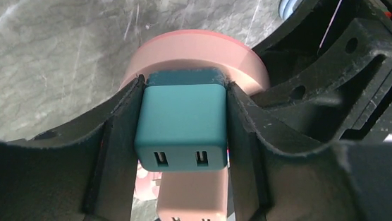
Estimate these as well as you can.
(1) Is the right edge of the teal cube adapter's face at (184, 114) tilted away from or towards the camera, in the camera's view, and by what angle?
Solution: 7° towards.
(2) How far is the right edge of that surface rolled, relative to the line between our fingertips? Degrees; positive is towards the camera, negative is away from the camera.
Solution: 4
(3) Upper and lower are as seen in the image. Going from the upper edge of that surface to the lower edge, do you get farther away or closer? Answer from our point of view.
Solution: Closer.
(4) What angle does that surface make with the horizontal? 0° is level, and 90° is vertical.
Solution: 80°.
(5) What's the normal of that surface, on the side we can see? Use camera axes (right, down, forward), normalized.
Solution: (-0.07, -0.57, -0.82)
